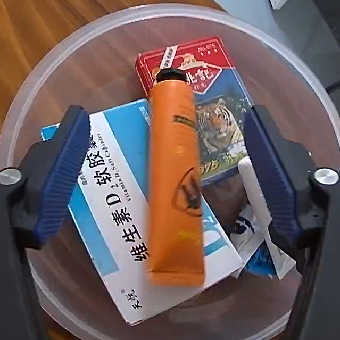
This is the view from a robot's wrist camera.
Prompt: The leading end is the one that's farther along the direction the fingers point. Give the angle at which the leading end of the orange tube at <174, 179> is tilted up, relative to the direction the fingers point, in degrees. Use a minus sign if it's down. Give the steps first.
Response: Ends: upper <171, 68>; lower <175, 287>
Axis, lower to upper (right, down, forward): [-0.01, -0.95, 0.30]
Fingers: [-0.03, -0.65, 0.76]
Result: 32

